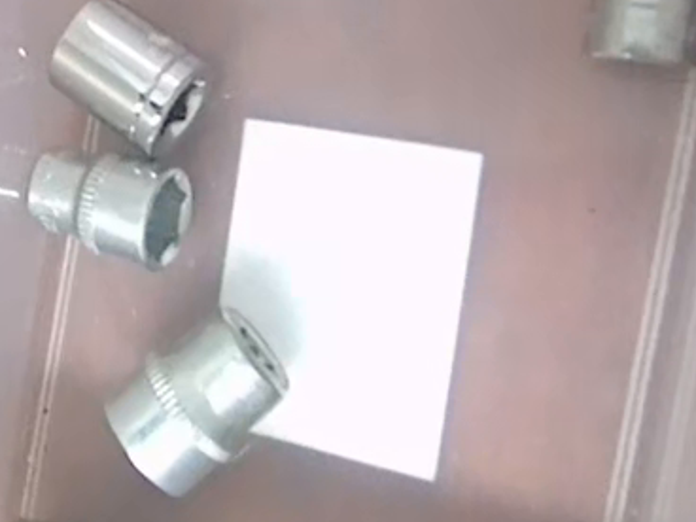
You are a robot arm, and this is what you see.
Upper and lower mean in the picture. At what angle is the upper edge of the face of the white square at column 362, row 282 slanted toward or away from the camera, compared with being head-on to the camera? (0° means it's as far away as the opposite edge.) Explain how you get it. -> Normal (right, down, forward): x=-0.19, y=0.02, z=-0.98
Result: toward the camera by 2 degrees
